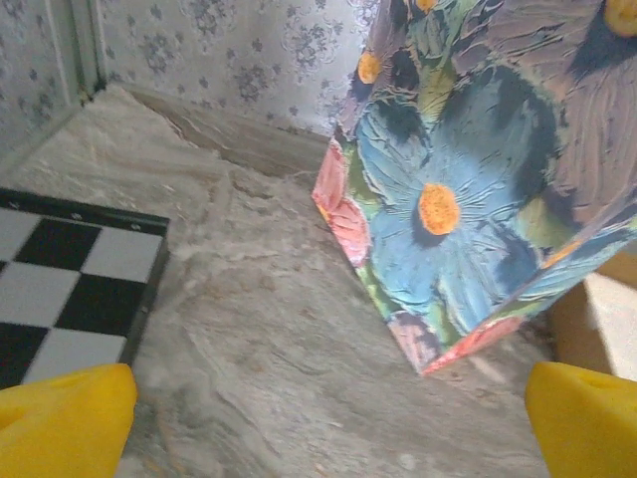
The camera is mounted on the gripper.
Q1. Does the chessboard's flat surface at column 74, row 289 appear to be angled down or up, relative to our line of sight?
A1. up

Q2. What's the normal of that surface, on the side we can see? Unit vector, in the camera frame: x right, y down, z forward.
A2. [0.27, -0.65, -0.71]

